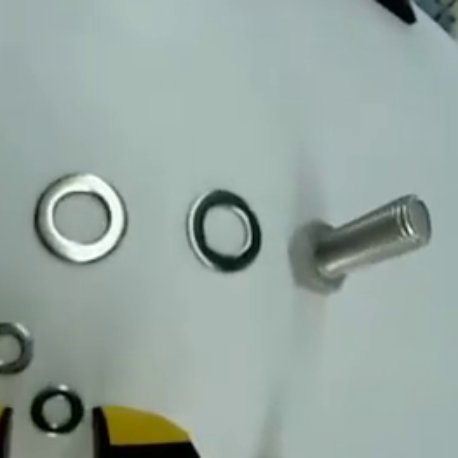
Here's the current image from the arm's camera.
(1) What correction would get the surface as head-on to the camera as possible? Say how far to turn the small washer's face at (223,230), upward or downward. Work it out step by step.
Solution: Normal (right, down, forward): x=0.46, y=-0.29, z=-0.84
Result: Turn it downward by 18°.
